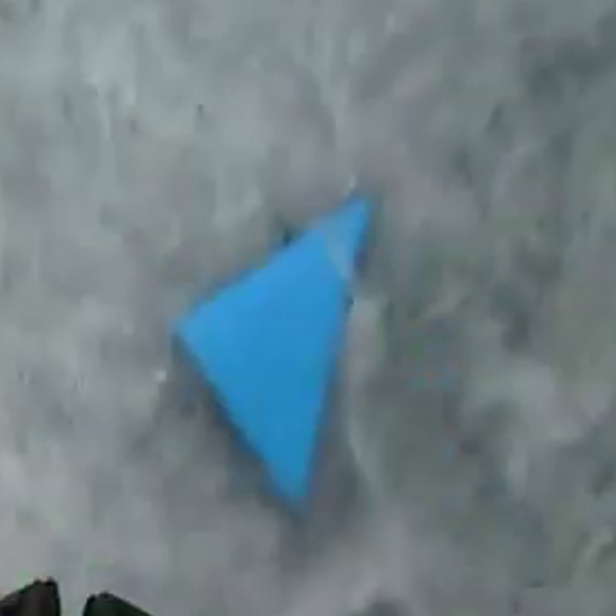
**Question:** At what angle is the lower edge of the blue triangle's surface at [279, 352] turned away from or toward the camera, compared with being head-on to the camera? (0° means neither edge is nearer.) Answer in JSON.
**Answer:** {"direction": "away", "degrees": 7}

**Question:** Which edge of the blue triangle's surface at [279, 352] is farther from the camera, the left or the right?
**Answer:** Right.

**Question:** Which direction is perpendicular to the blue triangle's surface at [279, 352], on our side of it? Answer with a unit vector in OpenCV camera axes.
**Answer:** [0.18, 0.08, -0.98]

